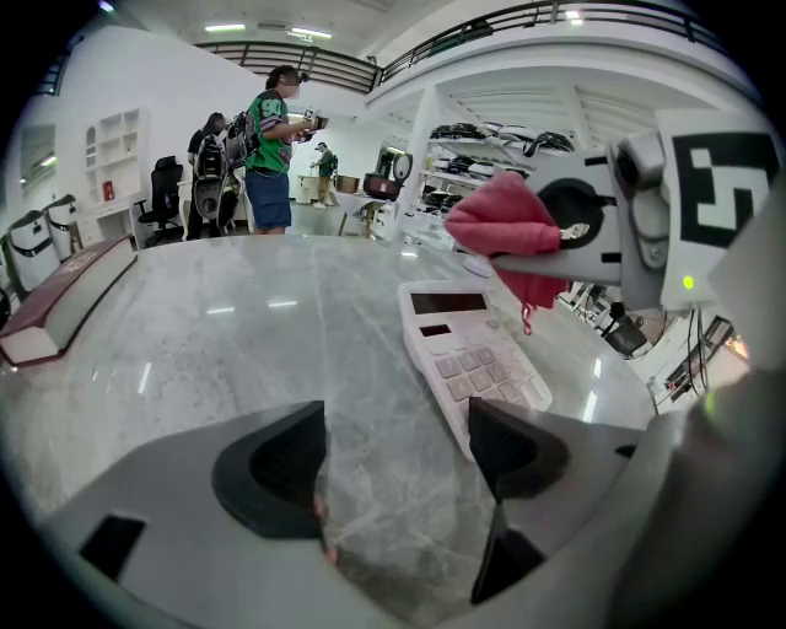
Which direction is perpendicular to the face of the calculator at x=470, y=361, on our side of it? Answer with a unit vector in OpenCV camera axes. [0.26, -0.65, -0.72]
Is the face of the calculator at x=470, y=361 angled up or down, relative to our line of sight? up
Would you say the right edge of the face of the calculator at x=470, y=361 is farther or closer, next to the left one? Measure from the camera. farther
